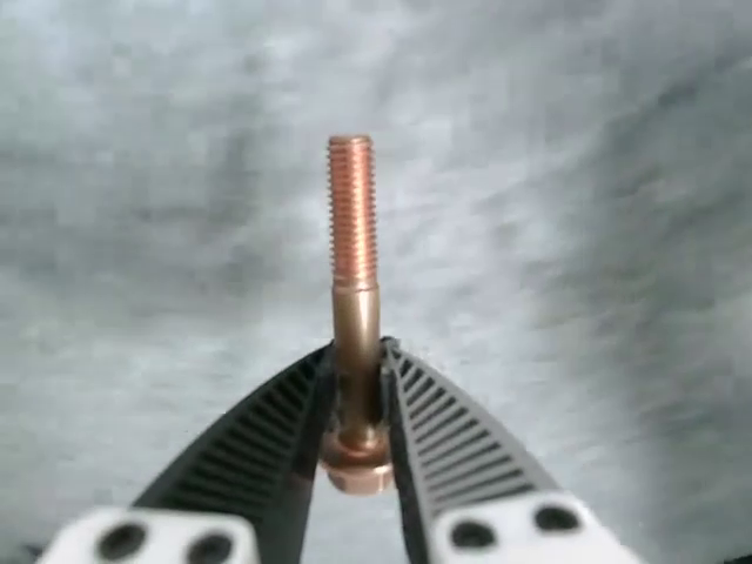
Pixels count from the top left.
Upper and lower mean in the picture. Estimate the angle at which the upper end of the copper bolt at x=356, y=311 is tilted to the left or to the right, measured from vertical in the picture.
1 degree left

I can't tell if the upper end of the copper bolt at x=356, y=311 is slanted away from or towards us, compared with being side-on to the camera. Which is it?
towards

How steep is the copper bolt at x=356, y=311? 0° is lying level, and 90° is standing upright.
16 degrees

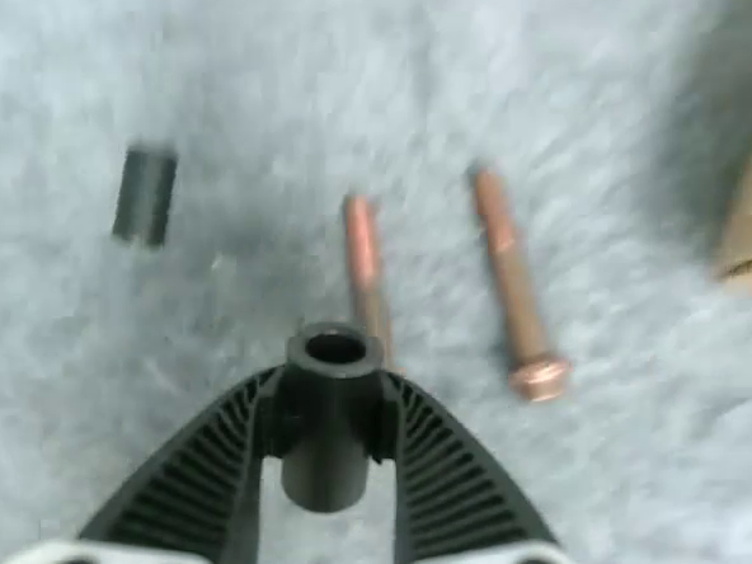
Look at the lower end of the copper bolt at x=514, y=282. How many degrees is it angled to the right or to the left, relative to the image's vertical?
15 degrees right

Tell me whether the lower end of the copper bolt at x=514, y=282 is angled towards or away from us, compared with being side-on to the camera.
towards

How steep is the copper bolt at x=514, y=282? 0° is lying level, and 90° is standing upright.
5 degrees

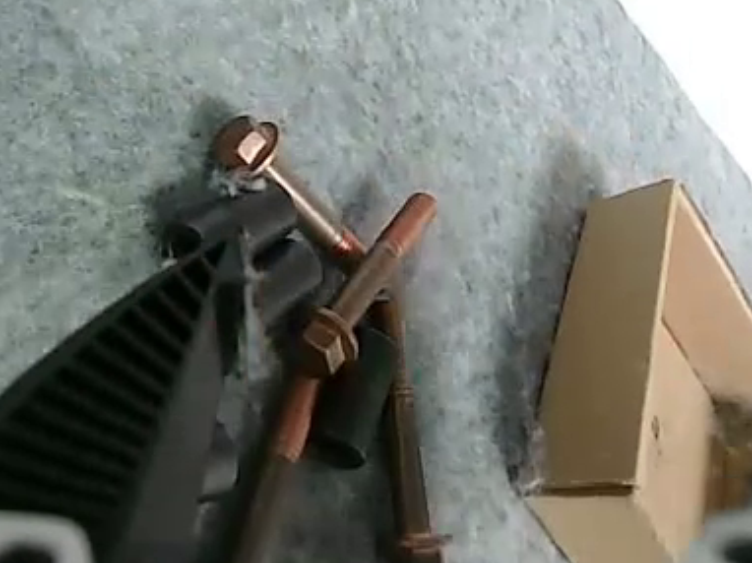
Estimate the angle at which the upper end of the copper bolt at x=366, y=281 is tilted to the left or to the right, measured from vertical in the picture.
35 degrees right

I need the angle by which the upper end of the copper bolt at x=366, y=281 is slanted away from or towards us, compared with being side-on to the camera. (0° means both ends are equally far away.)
46 degrees away

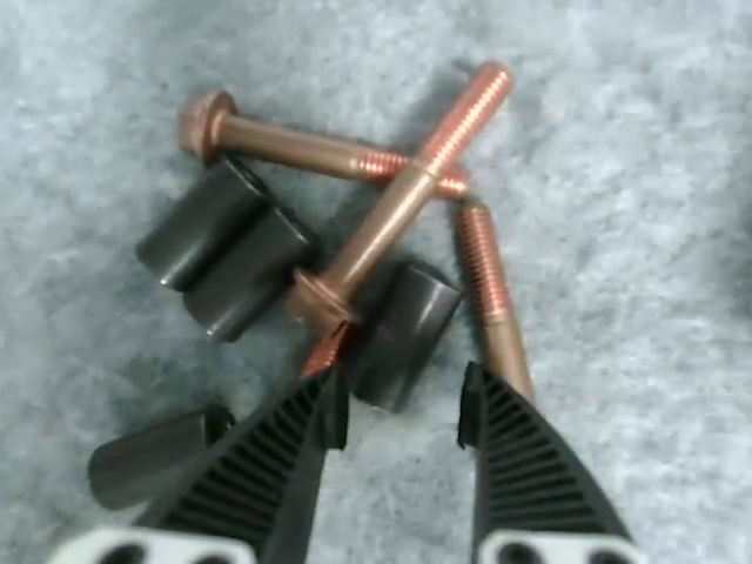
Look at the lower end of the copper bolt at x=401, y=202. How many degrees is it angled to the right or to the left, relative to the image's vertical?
37 degrees left

